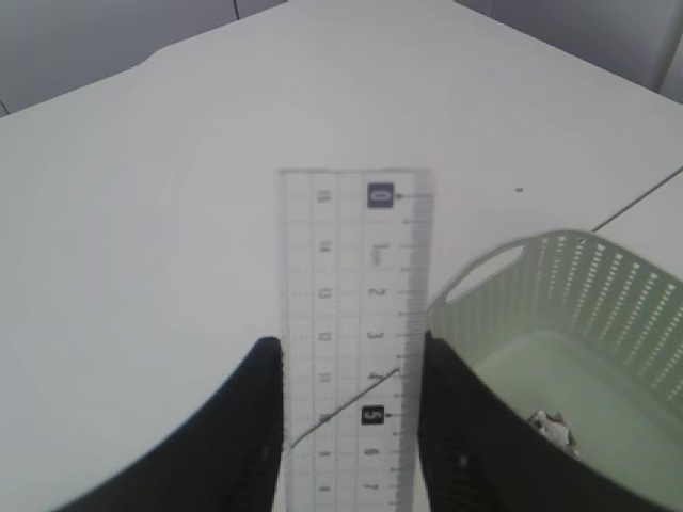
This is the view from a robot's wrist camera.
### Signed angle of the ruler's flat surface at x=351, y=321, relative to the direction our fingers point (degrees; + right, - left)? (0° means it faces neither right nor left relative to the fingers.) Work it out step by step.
Normal (right, down, forward): (0.08, 0.31, -0.95)
Fingers: (0.01, -0.39, 0.92)
Result: 5

